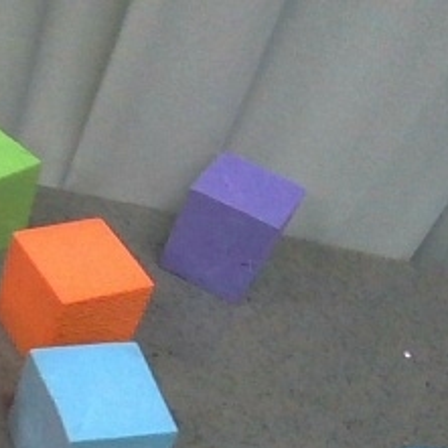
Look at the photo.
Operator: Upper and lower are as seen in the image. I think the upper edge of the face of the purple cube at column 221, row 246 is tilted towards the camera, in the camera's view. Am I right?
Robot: yes
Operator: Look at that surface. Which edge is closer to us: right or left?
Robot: the right edge
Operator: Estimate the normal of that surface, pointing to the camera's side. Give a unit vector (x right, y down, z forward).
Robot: x=-0.33, y=0.40, z=-0.86
